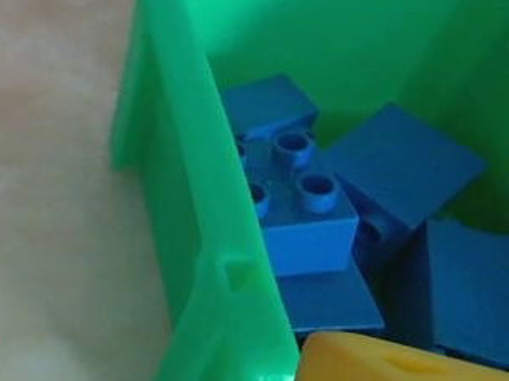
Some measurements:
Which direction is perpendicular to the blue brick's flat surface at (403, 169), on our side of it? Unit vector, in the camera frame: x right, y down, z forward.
x=0.26, y=-0.59, z=-0.76
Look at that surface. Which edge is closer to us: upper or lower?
Lower
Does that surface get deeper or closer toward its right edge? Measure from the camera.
Deeper
